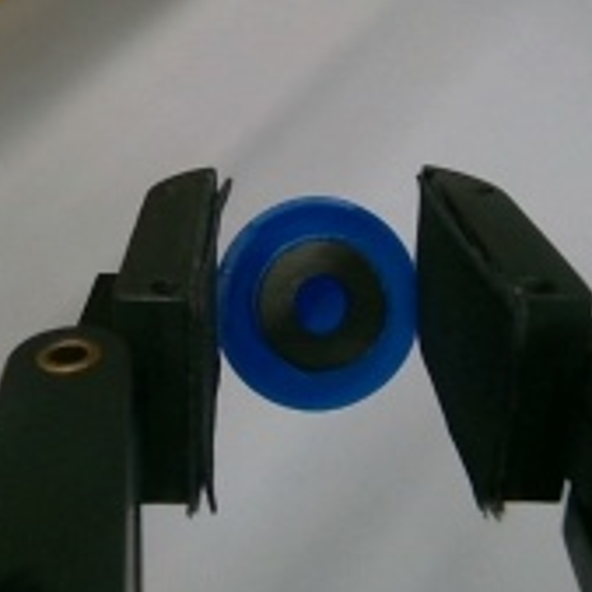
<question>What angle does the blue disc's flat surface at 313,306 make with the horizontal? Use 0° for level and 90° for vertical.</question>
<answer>31 degrees</answer>
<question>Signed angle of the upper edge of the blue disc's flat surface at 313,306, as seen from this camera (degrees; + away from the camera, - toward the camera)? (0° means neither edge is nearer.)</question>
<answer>-11</answer>
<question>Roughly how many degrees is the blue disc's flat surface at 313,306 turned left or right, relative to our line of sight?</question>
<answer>right by 10 degrees</answer>
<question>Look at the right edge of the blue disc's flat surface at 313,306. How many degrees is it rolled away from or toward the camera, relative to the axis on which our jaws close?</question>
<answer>away from the camera by 5 degrees</answer>
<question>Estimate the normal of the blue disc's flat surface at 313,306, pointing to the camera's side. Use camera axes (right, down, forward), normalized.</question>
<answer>[0.15, 0.18, -0.97]</answer>
